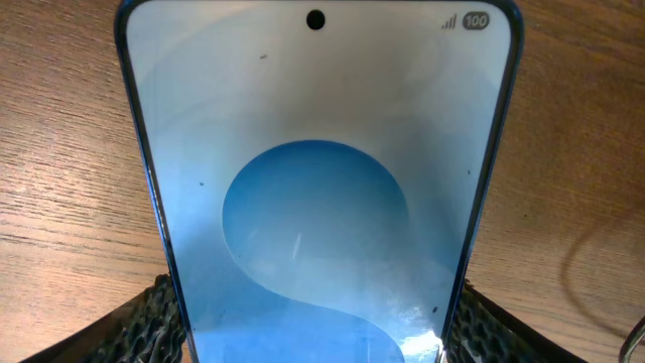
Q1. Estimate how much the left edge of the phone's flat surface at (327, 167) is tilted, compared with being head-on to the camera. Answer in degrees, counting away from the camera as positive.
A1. 1

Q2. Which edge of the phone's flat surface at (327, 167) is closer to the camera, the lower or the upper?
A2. the upper edge

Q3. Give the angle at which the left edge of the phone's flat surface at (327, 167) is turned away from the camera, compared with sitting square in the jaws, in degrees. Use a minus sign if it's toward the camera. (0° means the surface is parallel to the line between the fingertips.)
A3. 1

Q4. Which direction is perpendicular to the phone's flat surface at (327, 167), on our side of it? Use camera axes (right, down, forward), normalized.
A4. x=-0.03, y=0.41, z=-0.91

